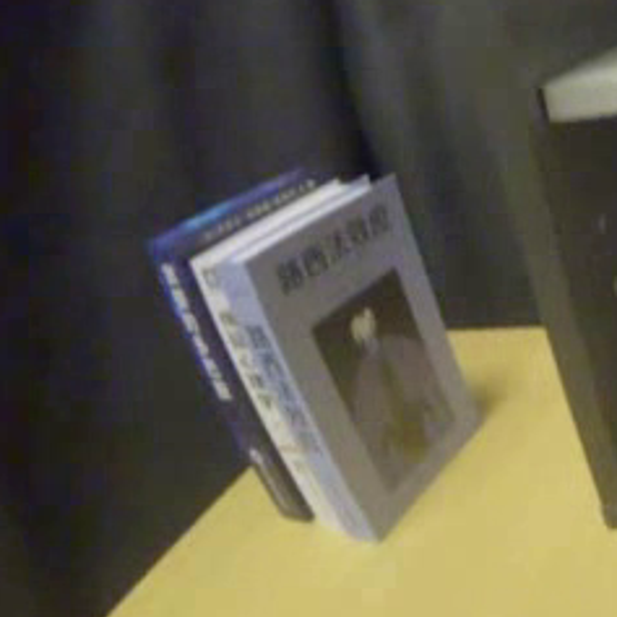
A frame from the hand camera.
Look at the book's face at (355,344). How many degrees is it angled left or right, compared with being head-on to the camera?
right by 46 degrees
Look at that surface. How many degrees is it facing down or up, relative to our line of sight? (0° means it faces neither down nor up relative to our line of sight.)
0 degrees
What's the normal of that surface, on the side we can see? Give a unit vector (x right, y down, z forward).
[0.68, -0.03, -0.74]
